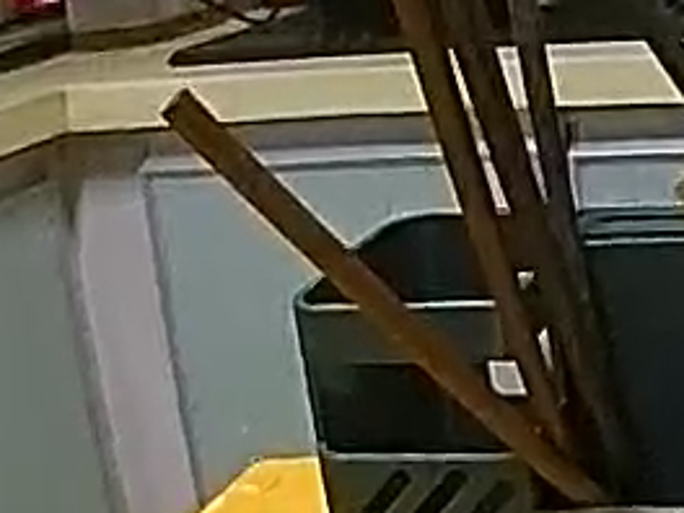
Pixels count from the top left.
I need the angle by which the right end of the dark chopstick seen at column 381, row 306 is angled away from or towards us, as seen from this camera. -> 15 degrees away
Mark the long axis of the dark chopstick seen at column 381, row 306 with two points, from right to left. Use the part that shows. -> column 595, row 508 and column 173, row 98
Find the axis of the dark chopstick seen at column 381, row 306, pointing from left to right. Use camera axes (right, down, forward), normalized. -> (0.71, 0.68, 0.21)
